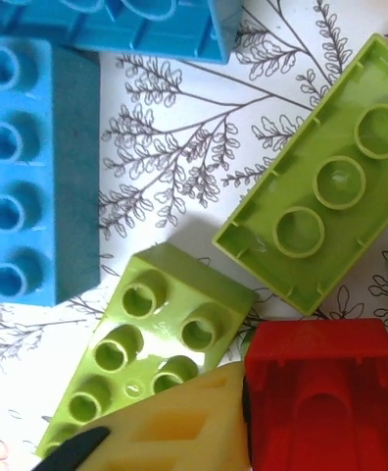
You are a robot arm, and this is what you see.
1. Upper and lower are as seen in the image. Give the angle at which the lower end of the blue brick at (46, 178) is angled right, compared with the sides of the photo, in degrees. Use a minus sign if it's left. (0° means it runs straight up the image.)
-3
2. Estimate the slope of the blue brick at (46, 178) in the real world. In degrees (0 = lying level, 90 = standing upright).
2 deg
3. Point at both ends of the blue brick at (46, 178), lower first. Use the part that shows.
(40, 306) and (53, 43)
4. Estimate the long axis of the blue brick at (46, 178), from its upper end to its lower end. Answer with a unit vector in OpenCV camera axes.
[-0.09, 0.98, 0.15]
